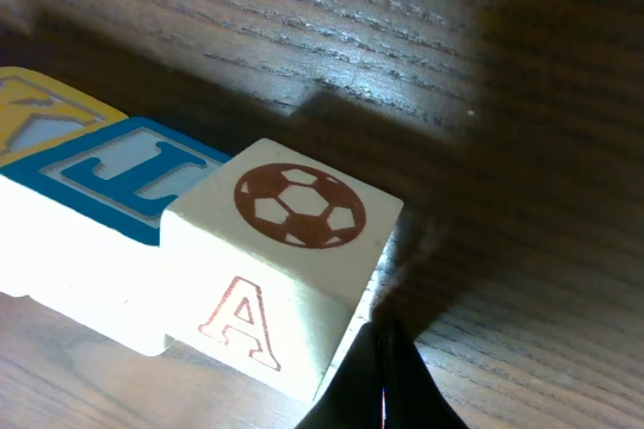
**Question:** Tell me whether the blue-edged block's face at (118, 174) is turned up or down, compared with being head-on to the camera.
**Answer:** up

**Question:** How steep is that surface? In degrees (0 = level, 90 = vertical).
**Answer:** 83°

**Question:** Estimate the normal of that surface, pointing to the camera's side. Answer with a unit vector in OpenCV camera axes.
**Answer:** (0.19, -0.69, -0.70)

